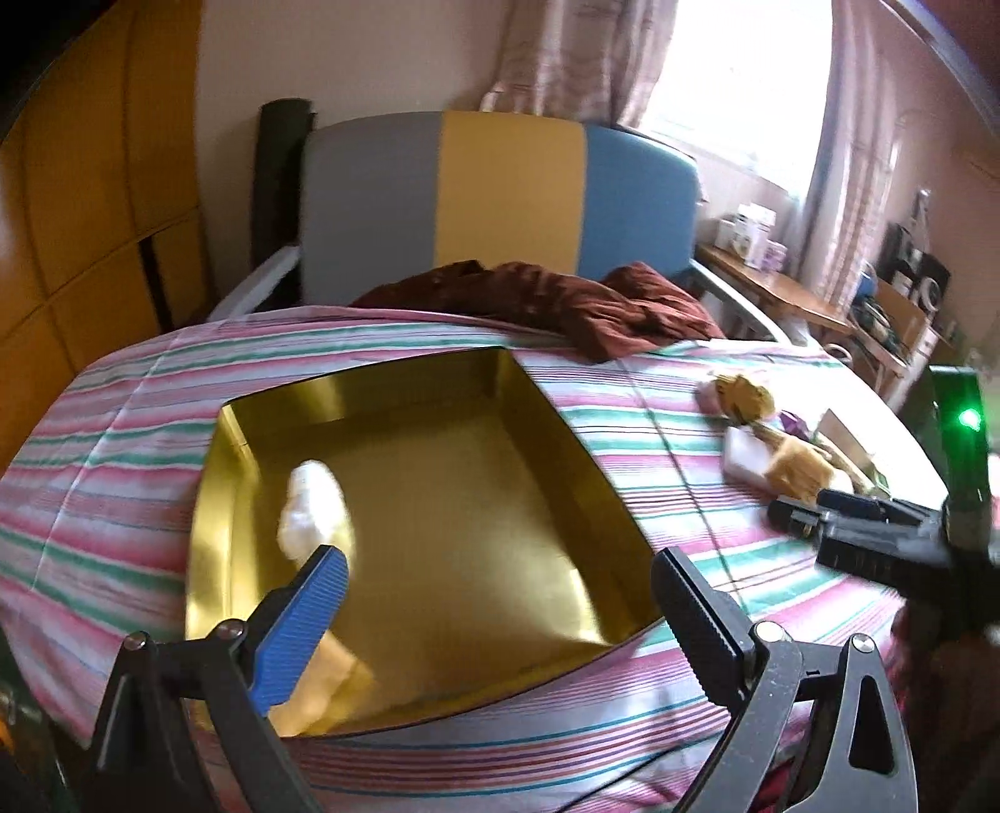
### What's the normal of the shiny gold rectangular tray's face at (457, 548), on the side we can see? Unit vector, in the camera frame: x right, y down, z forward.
x=0.08, y=-0.77, z=-0.64

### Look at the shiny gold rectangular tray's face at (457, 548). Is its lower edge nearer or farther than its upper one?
nearer

